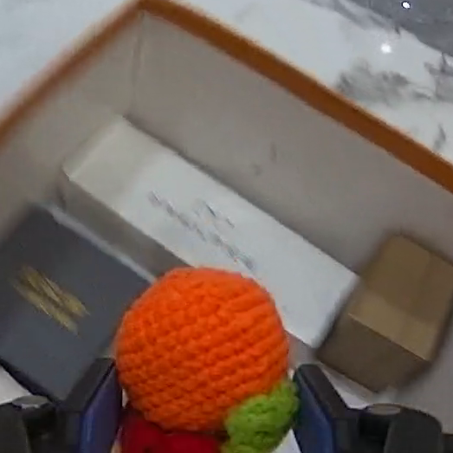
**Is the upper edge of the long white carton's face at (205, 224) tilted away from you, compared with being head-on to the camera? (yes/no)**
yes

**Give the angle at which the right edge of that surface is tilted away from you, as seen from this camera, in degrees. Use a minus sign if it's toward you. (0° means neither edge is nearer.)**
16

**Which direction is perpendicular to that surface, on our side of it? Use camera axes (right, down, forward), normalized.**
[0.27, -0.51, -0.82]

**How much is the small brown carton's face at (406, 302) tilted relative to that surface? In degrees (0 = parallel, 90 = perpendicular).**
7 degrees

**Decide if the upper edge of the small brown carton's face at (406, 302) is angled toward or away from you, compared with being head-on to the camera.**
away

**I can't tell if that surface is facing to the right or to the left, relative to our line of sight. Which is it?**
right

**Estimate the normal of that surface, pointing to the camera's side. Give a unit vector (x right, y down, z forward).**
[0.15, -0.50, -0.85]

